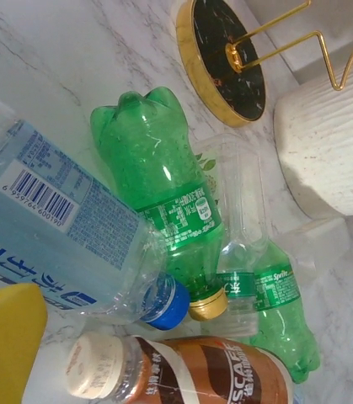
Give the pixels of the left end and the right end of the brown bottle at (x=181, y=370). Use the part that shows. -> (x=67, y=364) and (x=292, y=374)
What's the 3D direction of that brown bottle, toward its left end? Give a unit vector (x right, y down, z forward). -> (-0.84, -0.31, -0.45)
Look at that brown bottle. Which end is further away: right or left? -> The right end
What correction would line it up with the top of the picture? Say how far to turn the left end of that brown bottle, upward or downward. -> Turn it downward by 3°
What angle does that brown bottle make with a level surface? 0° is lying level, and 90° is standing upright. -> 15°
